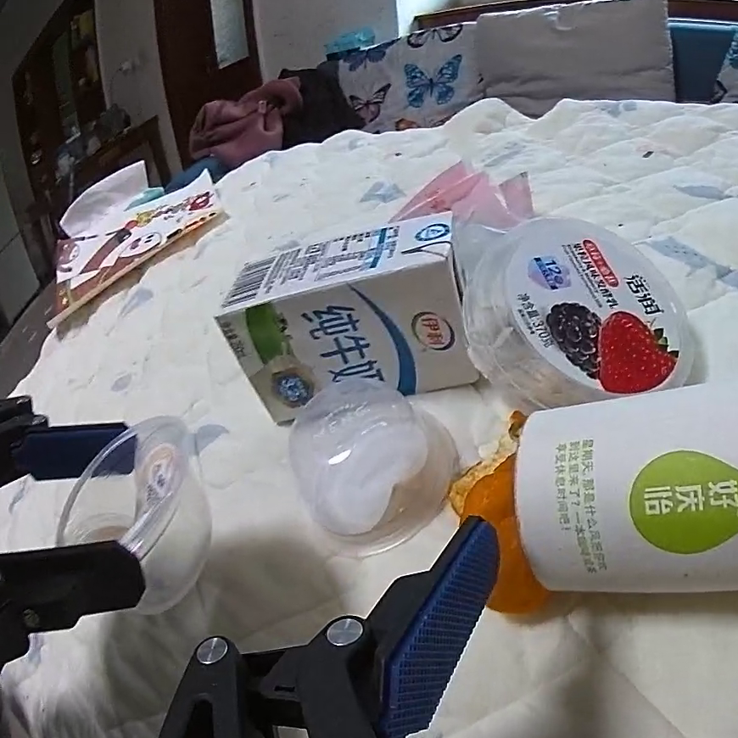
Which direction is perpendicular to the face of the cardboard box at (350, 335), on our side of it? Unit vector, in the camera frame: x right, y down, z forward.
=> [-0.13, 0.67, -0.73]
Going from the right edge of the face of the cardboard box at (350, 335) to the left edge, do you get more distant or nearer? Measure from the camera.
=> More distant.
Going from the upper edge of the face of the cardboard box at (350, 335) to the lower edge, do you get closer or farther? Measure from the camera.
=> Farther.
